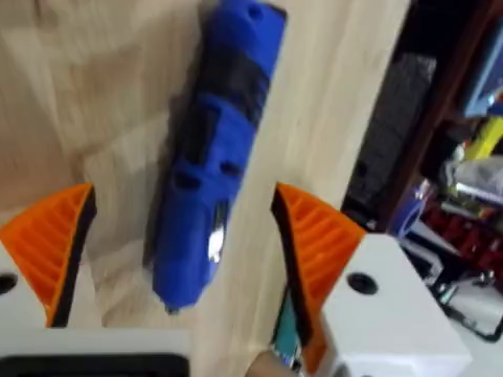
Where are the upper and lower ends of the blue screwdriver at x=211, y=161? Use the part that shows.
x=258, y=0 and x=166, y=311
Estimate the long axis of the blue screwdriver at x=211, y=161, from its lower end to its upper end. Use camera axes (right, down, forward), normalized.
[0.30, -0.93, -0.23]
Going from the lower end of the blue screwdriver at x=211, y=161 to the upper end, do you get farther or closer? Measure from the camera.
closer
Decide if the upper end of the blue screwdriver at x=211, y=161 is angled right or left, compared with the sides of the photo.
right
